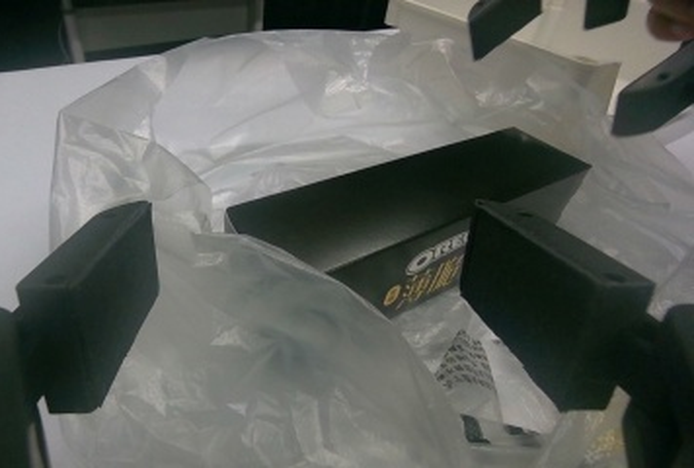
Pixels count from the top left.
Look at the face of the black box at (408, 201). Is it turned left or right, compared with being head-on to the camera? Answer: right
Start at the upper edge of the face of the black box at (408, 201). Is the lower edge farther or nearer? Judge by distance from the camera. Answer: nearer
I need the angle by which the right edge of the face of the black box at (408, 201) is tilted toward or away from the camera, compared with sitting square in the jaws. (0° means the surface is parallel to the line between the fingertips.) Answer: 5° away
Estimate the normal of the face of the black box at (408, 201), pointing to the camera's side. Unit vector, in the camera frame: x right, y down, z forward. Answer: (0.19, -0.73, -0.65)
